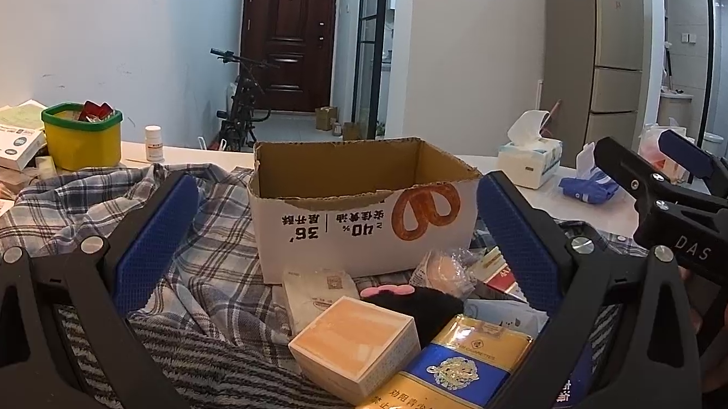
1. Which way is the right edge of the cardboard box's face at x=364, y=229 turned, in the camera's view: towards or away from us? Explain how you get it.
Normal (right, down, forward): (0.27, 0.44, -0.85)
Result: away
